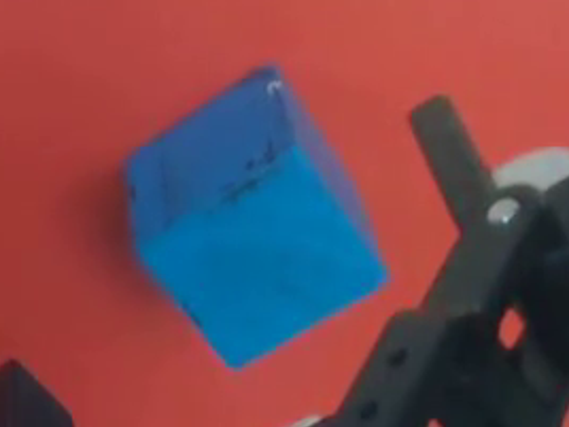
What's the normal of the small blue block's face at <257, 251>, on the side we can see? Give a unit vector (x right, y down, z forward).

(0.10, 0.51, -0.86)

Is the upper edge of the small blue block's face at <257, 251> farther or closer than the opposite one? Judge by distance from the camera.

closer

